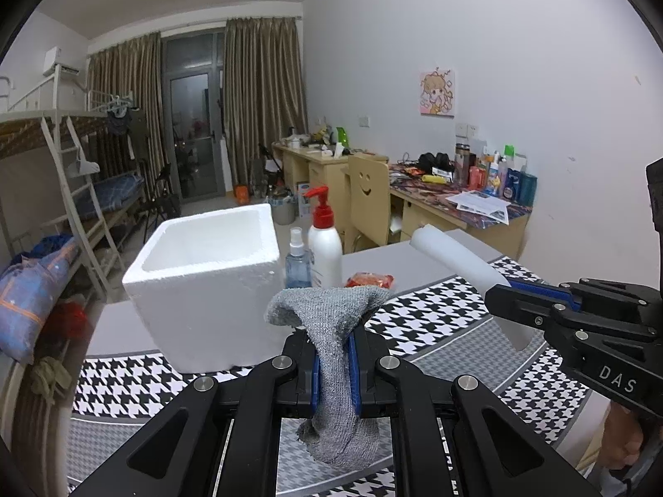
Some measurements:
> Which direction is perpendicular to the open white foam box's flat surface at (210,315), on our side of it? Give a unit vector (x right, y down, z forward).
x=0.29, y=0.48, z=-0.83
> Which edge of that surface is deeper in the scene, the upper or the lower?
Lower
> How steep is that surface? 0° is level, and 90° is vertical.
88°
